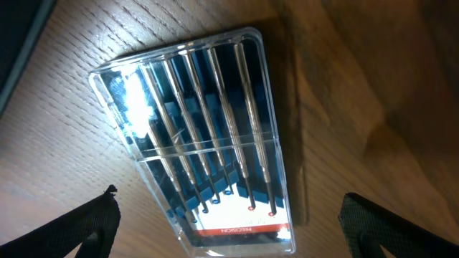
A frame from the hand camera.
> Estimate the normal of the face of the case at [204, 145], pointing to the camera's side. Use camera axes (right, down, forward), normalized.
[-0.10, 0.54, -0.84]
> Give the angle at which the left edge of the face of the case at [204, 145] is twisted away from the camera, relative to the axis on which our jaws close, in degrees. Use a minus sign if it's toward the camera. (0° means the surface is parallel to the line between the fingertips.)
6
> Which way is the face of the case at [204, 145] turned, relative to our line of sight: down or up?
down
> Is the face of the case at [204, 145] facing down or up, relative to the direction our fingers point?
down
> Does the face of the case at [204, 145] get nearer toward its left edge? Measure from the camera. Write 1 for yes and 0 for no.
0
